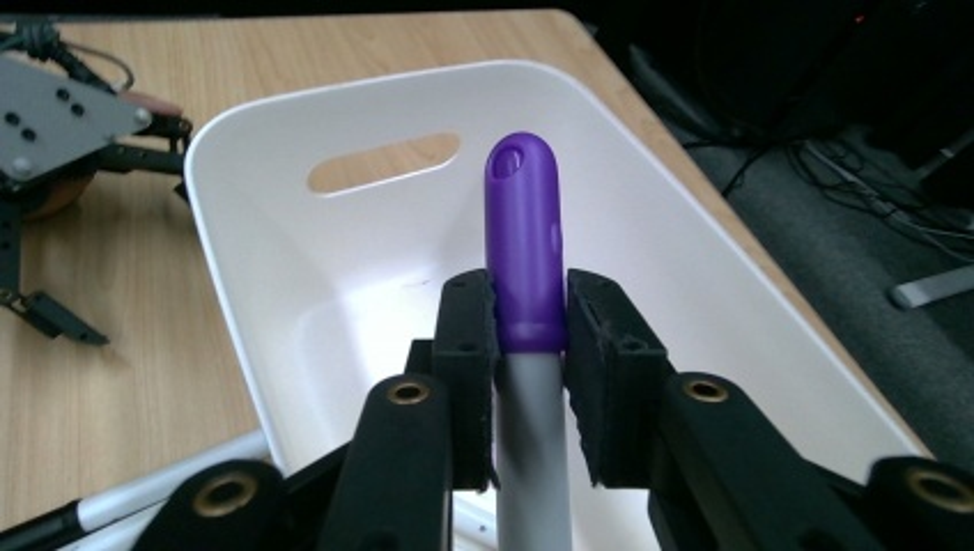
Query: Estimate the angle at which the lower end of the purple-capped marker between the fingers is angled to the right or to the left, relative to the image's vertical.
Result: 4 degrees right
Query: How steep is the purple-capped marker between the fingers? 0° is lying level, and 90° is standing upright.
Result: 15 degrees
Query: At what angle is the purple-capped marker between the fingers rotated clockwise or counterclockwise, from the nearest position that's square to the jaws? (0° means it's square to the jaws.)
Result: 3 degrees CCW
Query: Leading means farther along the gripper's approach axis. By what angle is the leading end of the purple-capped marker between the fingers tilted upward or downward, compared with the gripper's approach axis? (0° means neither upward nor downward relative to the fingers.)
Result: 54 degrees up
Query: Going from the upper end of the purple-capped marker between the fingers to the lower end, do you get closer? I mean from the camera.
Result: Yep
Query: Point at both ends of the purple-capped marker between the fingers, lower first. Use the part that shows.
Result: column 534, row 351 and column 517, row 133
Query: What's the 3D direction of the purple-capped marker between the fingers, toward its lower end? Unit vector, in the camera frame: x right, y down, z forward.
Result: x=0.05, y=0.95, z=-0.31
